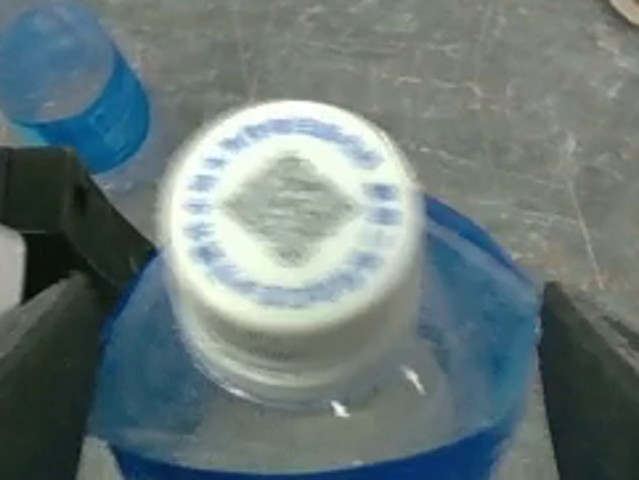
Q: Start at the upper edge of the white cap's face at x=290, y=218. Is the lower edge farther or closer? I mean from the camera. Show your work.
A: Normal (right, down, forward): (0.02, -0.40, -0.92)
Result: Closer.
